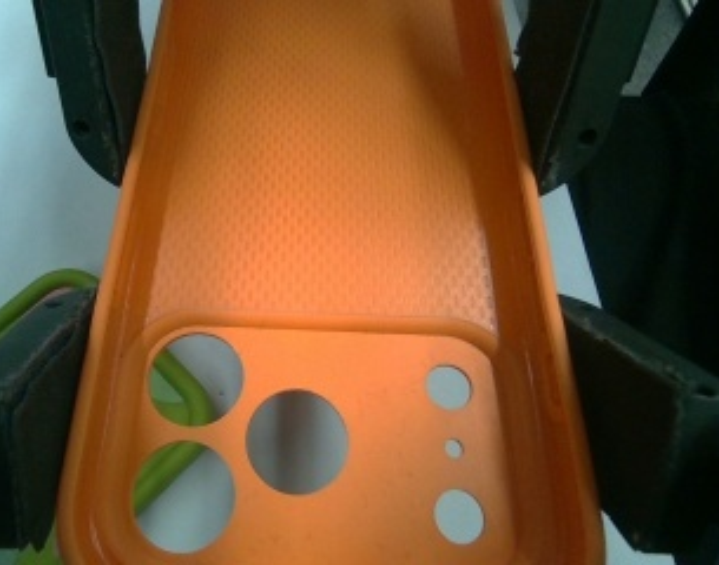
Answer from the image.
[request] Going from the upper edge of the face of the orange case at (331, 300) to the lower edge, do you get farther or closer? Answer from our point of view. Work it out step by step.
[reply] Normal (right, down, forward): (0.13, -0.40, -0.91)
Result: Closer
